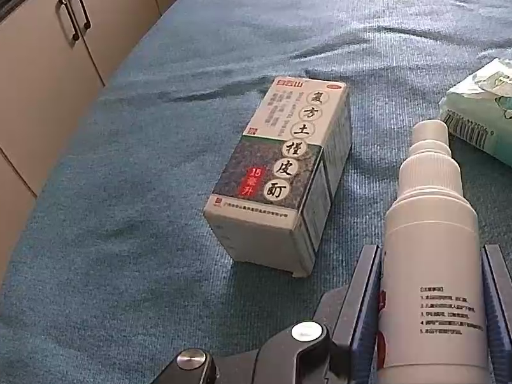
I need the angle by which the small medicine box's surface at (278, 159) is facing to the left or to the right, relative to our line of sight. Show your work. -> Normal (right, down, forward): x=-0.25, y=-0.60, z=-0.76
Result: 15 degrees to the left
